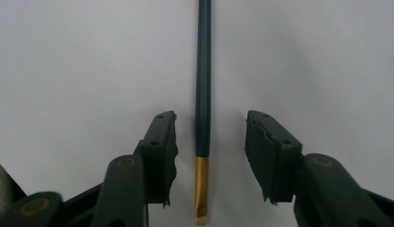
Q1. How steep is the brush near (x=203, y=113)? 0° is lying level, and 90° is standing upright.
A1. 1 deg.

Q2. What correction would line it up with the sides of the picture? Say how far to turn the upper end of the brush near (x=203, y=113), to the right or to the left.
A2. Turn it 1 deg to the left.

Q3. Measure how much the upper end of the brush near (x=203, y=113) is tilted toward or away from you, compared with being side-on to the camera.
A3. 8 deg toward me.

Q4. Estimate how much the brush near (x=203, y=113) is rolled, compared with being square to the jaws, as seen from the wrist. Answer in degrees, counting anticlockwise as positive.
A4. 0

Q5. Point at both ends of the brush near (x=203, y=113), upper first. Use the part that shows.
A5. (x=205, y=0) and (x=200, y=225)

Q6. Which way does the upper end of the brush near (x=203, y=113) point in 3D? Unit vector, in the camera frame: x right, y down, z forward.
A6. x=0.02, y=-0.99, z=-0.11

